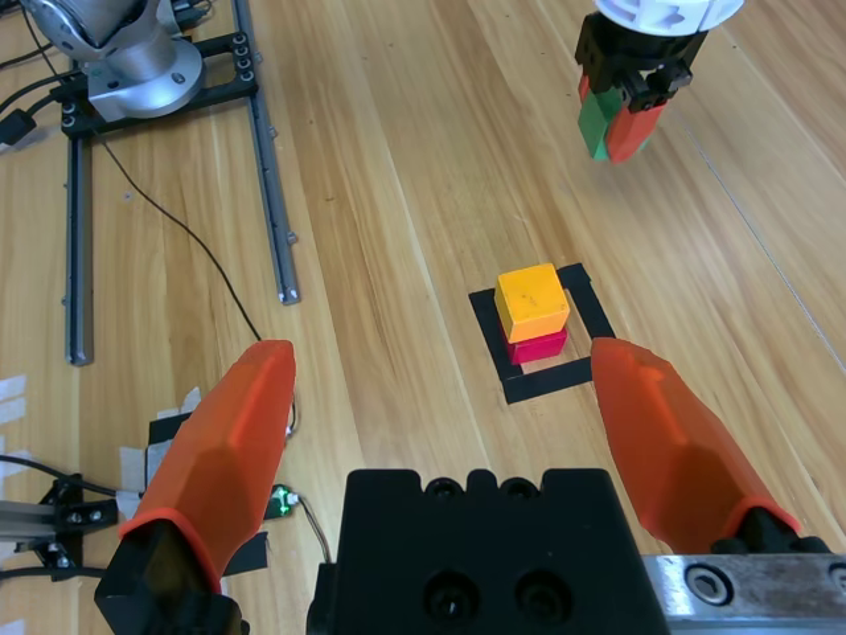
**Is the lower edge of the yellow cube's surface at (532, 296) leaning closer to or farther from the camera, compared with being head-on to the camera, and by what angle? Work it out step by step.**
Normal (right, down, forward): (-0.08, -0.40, -0.91)
Result: Closer to the camera by 26°.

